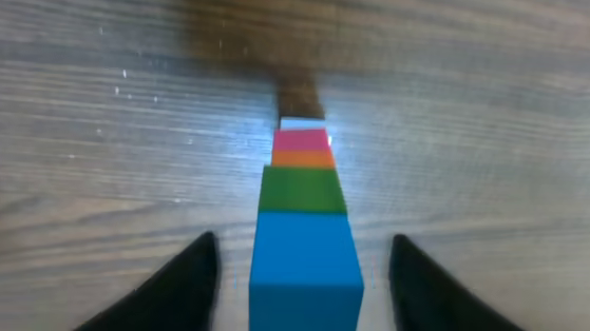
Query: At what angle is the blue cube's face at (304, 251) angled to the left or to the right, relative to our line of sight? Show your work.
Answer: Normal (right, down, forward): (0.02, -0.87, -0.48)
Result: 3 degrees right
